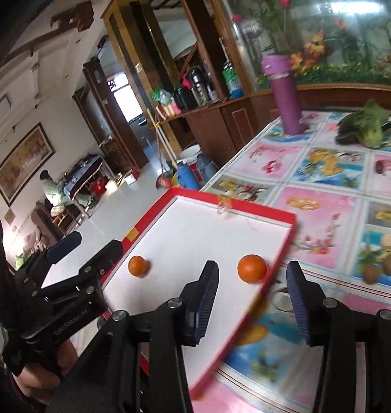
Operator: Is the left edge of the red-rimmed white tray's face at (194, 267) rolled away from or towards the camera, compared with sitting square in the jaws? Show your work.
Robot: Normal (right, down, forward): (-0.42, -0.71, -0.57)
Line between the fingertips: (0.96, 0.00, -0.28)
Result: away from the camera
